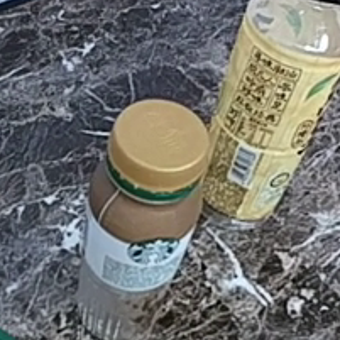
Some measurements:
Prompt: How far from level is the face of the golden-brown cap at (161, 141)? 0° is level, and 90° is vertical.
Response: 3°

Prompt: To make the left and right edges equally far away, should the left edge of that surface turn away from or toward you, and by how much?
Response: Turn it 14° away from me

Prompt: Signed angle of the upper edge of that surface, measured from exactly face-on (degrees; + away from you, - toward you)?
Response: 38

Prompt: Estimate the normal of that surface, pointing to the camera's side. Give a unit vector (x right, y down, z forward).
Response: x=0.20, y=-0.57, z=-0.80

